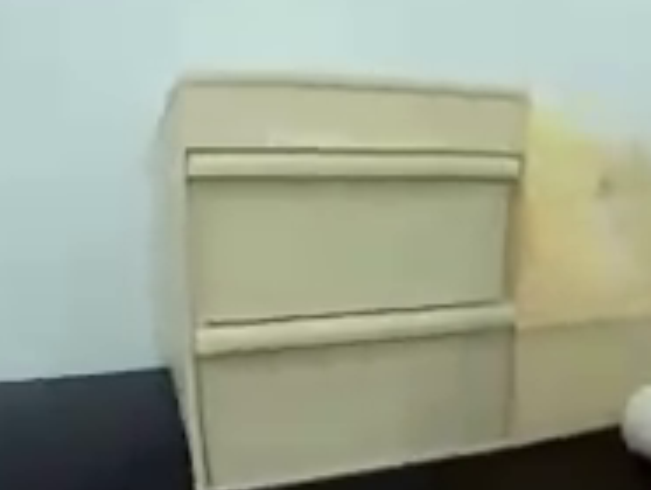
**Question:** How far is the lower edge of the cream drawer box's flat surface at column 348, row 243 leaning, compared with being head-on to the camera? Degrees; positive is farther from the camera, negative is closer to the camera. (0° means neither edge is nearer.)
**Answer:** 7

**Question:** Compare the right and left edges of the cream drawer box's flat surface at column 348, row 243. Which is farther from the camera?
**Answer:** Right

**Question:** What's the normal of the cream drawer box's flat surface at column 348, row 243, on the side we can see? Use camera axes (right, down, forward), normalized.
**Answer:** x=0.27, y=0.12, z=-0.96

